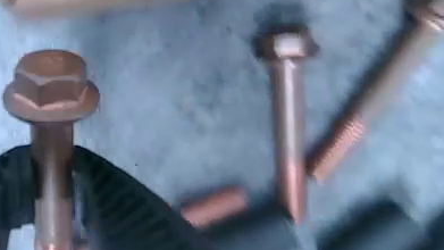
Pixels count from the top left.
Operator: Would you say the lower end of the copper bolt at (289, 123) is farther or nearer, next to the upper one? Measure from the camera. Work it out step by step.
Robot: Ends: lower (294, 222); upper (284, 29)
Axis, upper to lower (right, down, forward): [0.08, 0.87, 0.48]
Result: Farther.
